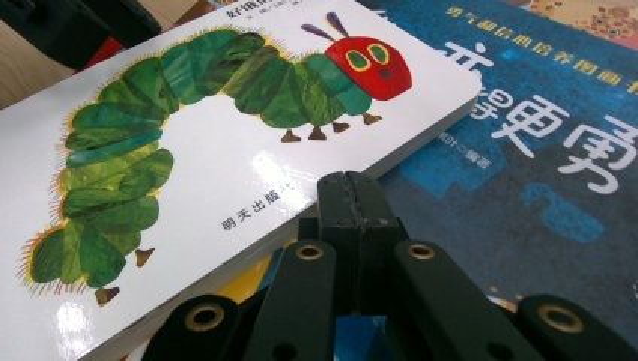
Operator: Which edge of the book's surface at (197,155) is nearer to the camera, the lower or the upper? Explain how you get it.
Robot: Normal (right, down, forward): x=-0.10, y=-0.51, z=-0.85
Result: The lower edge.
